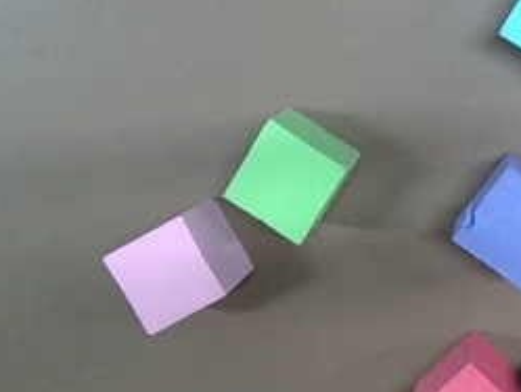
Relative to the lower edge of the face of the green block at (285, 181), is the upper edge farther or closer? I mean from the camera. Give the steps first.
Normal (right, down, forward): x=-0.31, y=0.21, z=-0.93
Result: closer
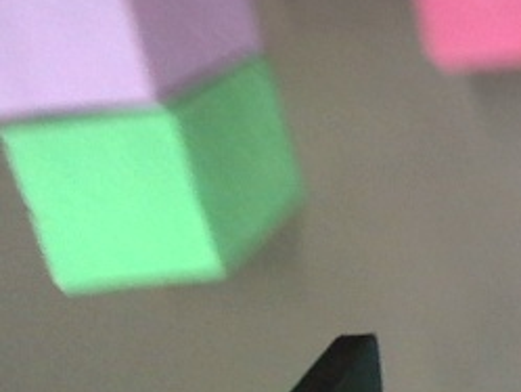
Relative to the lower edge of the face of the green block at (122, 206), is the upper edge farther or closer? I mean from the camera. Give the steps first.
Normal (right, down, forward): x=-0.48, y=0.43, z=-0.76
Result: closer
